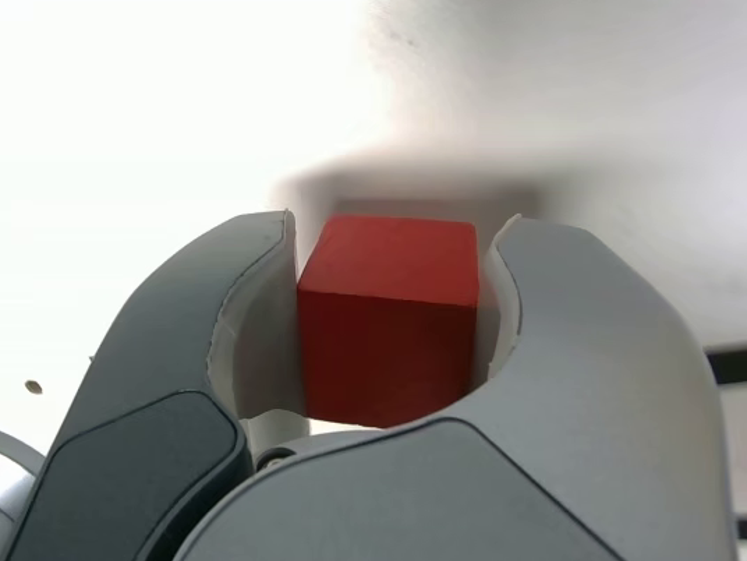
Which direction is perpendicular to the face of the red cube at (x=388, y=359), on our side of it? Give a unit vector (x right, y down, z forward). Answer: x=-0.08, y=0.45, z=-0.89
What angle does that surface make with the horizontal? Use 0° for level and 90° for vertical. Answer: 6°
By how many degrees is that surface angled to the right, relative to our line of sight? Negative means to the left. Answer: -4
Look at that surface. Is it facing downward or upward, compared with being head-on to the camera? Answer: Down
